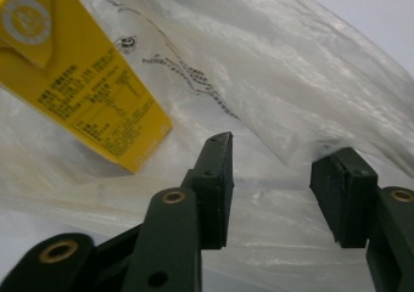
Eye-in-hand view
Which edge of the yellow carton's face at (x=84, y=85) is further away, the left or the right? The right edge.
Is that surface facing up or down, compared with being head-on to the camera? Down.
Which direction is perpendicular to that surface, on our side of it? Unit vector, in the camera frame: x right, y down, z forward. x=0.76, y=0.42, z=-0.49
